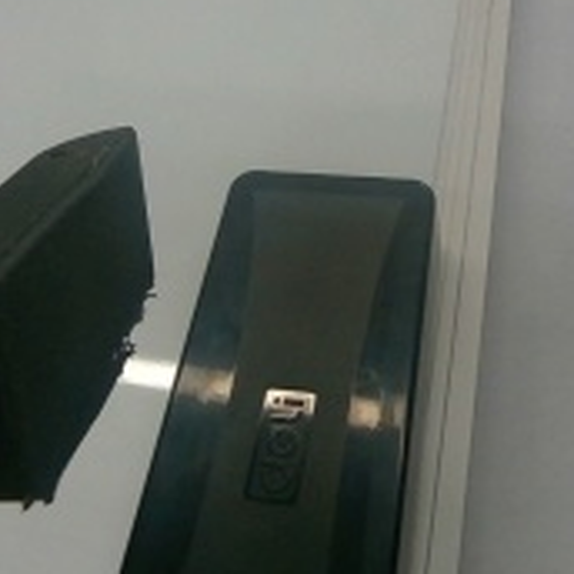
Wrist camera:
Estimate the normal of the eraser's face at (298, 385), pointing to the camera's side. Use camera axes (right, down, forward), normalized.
x=-0.15, y=-0.43, z=-0.89
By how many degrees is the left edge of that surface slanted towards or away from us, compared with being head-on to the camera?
Away by 8°.
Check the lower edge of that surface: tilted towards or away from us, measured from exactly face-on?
Towards.
